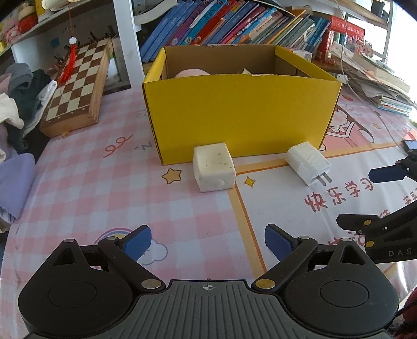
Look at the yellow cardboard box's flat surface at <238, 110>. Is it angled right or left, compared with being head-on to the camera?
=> Right.
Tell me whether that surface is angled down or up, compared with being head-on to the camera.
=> Down.
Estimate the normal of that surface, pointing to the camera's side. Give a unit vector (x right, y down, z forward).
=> [0.12, 0.73, -0.67]
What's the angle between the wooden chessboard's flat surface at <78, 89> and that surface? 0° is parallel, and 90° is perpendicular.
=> 65°.
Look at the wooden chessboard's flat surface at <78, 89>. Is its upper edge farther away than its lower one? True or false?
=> True.
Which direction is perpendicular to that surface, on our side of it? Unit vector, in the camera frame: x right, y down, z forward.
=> [0.04, -0.31, -0.95]
